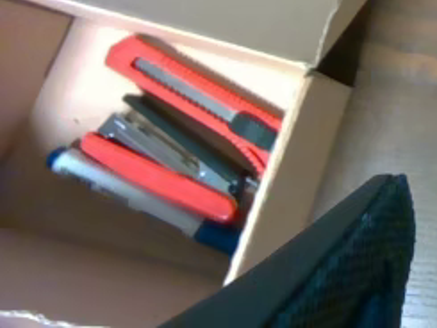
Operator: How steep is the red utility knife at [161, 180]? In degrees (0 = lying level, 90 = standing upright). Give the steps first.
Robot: Ends: right [234, 216]; left [79, 141]
Axis, left to right (right, down, forward): (0.81, 0.48, -0.34)
Up: (-0.39, 0.03, -0.92)
Result: 0 degrees
